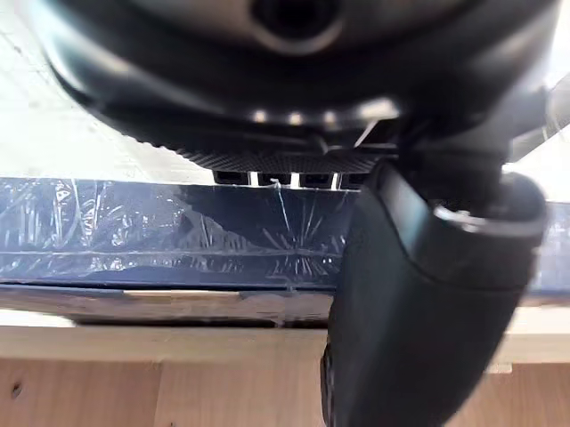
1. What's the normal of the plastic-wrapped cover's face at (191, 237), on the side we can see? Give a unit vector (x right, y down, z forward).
x=-0.07, y=-0.46, z=-0.88
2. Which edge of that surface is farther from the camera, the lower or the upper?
Upper.
